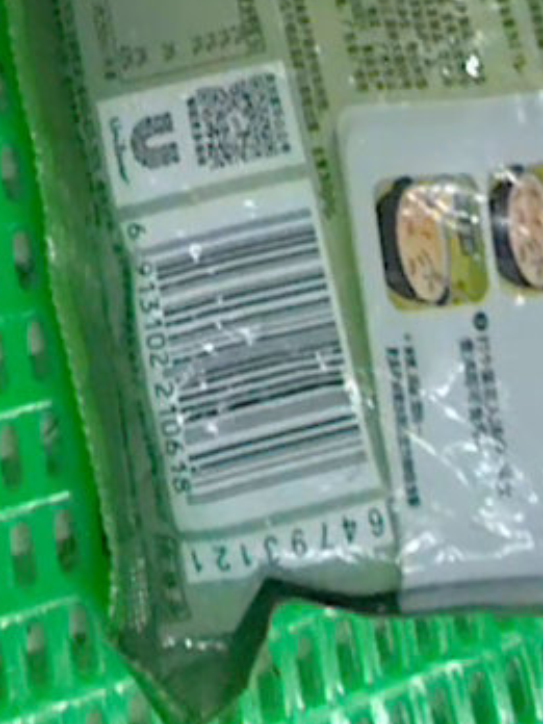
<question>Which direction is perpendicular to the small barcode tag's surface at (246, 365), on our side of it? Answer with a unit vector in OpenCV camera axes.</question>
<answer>[0.13, 0.17, -0.98]</answer>
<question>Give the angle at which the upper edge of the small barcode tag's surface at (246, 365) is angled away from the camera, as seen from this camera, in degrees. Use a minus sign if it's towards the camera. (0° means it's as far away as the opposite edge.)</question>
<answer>-10</answer>
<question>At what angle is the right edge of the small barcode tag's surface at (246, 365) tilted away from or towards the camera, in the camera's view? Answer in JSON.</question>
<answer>{"direction": "away", "degrees": 7}</answer>
